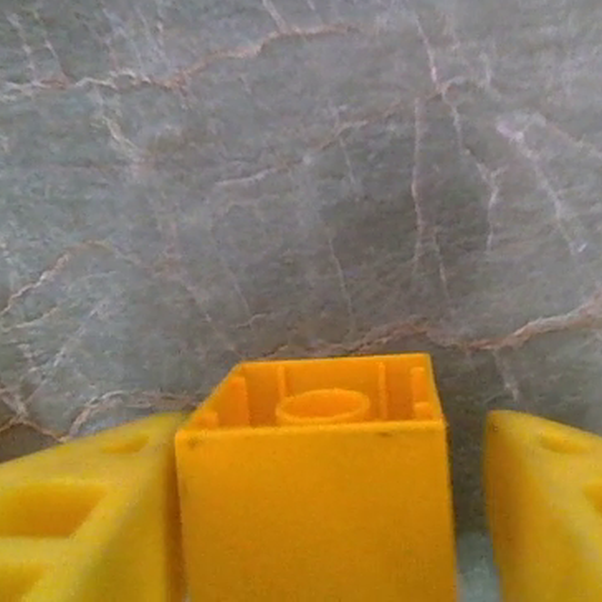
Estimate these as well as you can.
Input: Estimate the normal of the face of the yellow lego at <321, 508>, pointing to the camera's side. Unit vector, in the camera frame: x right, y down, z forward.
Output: [-0.14, 0.16, -0.98]
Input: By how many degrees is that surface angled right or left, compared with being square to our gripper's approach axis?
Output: 5 deg left
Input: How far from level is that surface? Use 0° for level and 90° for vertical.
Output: 1 deg
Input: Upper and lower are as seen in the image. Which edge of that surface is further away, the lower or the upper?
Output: Lower
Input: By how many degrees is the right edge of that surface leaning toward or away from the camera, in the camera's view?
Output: 7 deg toward
